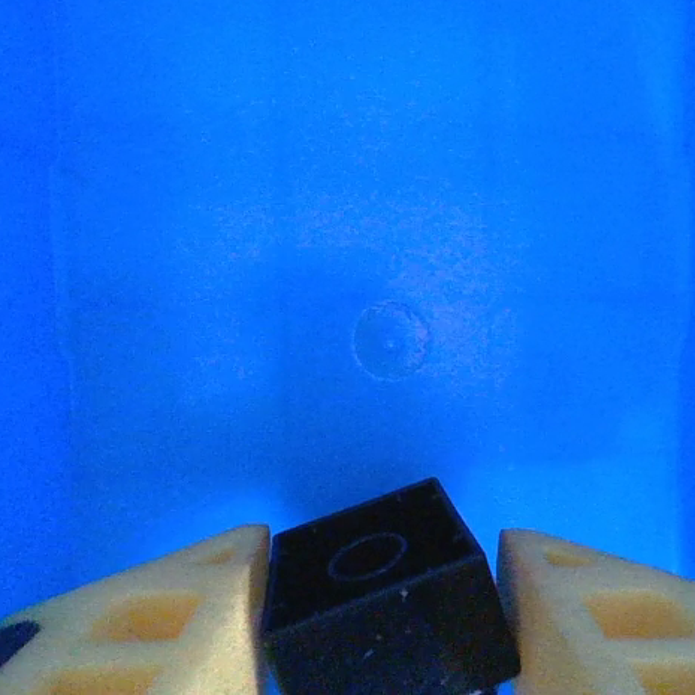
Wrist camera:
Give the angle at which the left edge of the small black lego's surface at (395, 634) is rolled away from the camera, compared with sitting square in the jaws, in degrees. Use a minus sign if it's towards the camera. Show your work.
Normal (right, down, forward): [0.13, 0.04, -0.99]
Line between the fingertips: [1.00, -0.01, -0.06]
Result: -11
